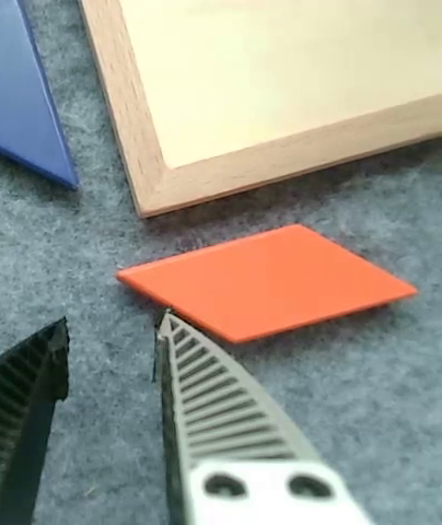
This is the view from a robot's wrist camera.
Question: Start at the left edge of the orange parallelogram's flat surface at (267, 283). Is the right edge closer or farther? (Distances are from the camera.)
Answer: farther

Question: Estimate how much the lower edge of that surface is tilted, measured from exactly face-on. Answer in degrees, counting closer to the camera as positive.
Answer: 5

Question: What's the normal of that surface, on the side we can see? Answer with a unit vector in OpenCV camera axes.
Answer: (0.23, -0.12, -0.97)

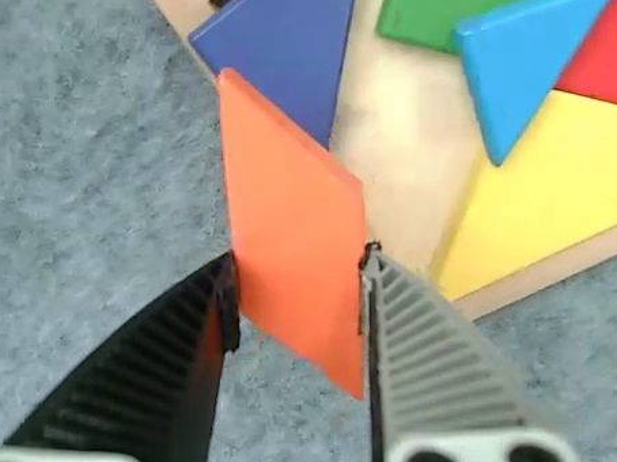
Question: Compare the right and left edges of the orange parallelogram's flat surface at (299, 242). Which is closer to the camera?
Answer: the right edge

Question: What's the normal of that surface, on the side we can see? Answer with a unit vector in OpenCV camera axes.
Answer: (-0.24, 0.46, -0.86)

